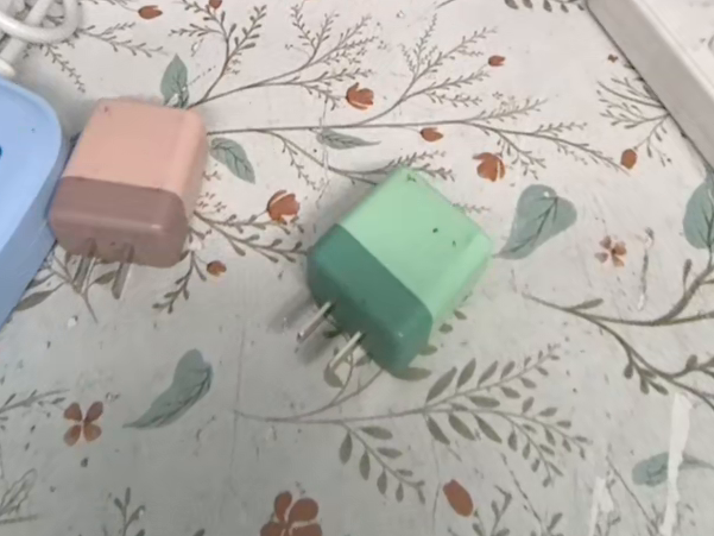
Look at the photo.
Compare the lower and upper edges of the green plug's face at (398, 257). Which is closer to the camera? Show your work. Normal (right, down, forward): (0.03, -0.43, -0.90)
Result: Lower.
